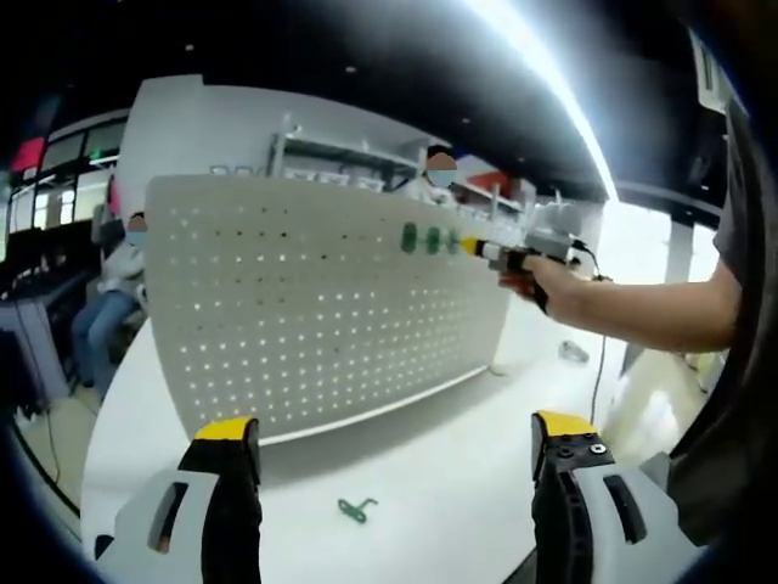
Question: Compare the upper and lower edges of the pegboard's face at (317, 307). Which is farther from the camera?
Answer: lower

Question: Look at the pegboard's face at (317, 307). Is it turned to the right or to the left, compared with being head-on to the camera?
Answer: right

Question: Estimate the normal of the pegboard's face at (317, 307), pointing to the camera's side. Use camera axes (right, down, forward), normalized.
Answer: [0.58, 0.27, -0.77]

